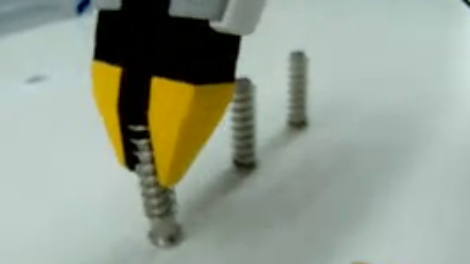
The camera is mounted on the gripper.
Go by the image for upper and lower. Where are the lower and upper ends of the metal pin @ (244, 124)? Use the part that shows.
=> (244, 169) and (243, 78)
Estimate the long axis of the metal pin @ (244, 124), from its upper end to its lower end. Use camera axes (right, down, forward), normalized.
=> (0.02, 0.89, 0.45)
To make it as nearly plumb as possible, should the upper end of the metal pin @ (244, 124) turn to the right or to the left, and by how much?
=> Turn it 2° left.
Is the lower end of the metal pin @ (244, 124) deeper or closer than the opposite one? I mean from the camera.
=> Deeper.
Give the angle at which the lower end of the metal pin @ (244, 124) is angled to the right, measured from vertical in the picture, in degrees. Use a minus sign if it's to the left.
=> 1
